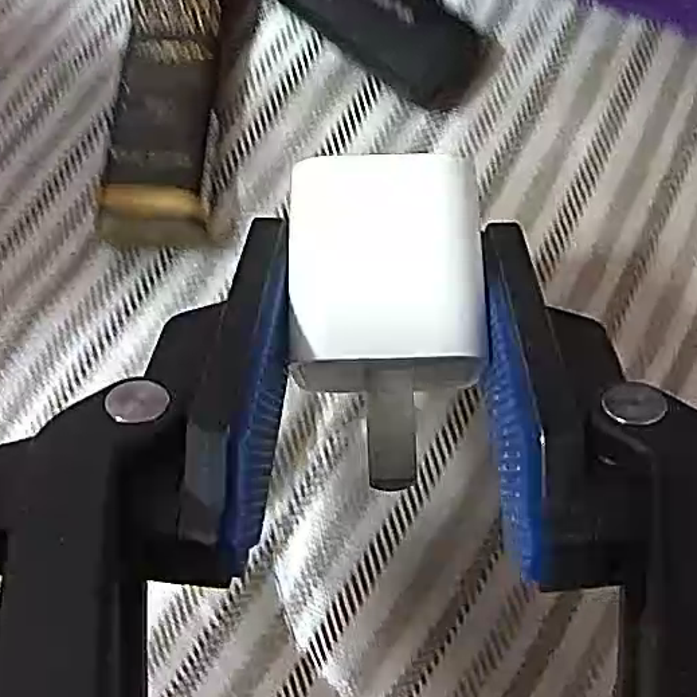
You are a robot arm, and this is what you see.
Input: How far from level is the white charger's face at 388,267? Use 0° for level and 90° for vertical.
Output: 5 degrees.
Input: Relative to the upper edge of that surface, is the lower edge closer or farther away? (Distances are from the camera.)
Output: Closer.
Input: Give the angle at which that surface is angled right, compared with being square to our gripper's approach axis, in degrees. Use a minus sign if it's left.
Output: -2
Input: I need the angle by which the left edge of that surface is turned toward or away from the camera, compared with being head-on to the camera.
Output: 1 degree away.
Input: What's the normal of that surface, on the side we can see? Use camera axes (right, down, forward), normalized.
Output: (-0.07, -0.15, -0.99)
